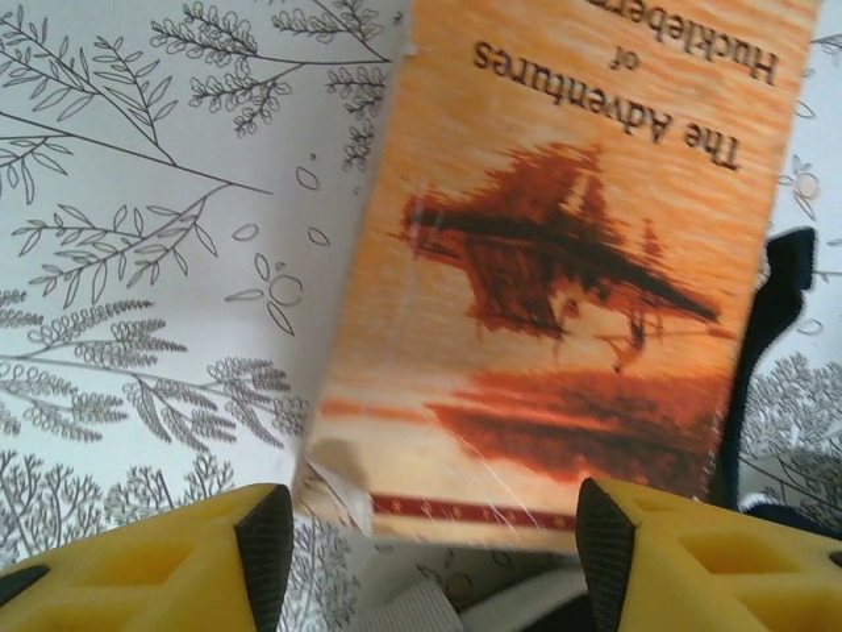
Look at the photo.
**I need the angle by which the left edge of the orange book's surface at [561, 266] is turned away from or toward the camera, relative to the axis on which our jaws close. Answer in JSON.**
{"direction": "toward", "degrees": 13}

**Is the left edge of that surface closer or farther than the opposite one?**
closer

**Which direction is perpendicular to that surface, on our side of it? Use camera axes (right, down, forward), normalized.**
[0.21, 0.06, -0.98]

